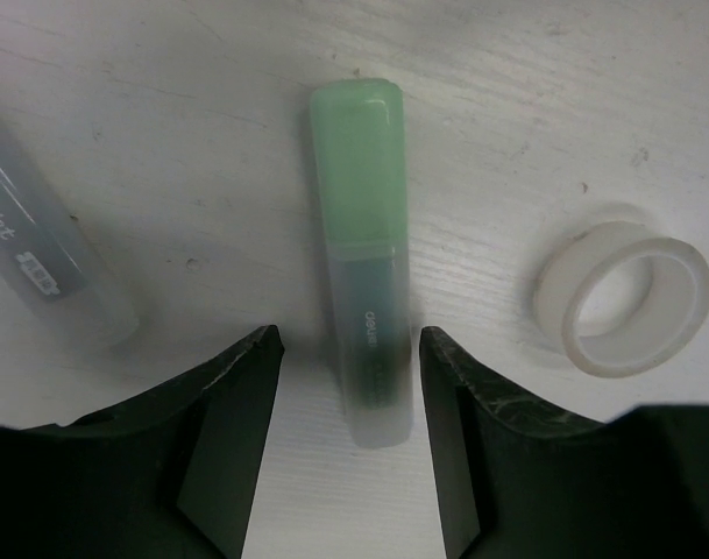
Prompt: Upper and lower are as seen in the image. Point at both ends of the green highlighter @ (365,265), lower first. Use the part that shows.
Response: (385,446) and (344,79)

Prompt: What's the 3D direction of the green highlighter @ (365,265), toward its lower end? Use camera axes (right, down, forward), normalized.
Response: x=0.11, y=0.90, z=0.41

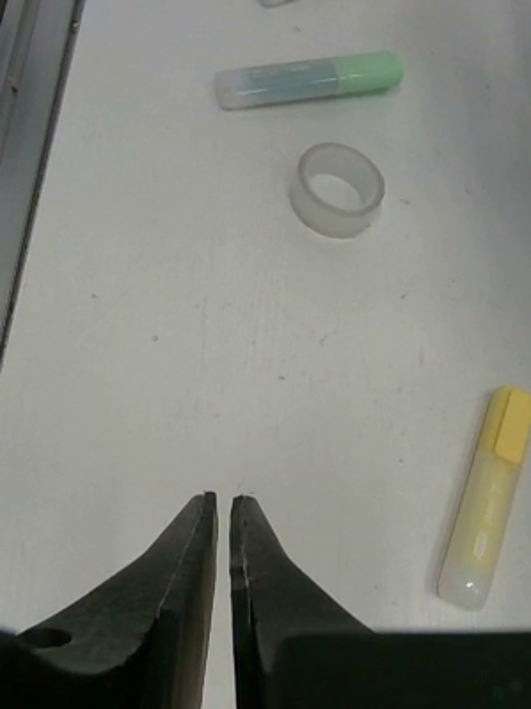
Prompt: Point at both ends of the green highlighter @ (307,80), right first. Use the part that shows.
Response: (402,70) and (215,90)

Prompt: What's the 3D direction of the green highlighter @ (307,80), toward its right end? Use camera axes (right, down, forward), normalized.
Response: x=0.95, y=-0.19, z=0.25

